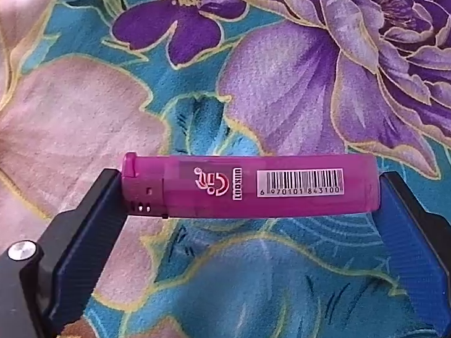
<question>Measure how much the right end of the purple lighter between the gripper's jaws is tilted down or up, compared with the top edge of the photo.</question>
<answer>2 degrees up</answer>
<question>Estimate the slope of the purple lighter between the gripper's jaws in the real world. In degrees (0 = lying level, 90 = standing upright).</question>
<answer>4 degrees</answer>
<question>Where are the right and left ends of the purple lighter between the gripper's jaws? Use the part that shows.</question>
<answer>(378,180) and (121,188)</answer>
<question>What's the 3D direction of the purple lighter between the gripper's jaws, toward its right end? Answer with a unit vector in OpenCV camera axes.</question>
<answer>(1.00, -0.02, -0.03)</answer>
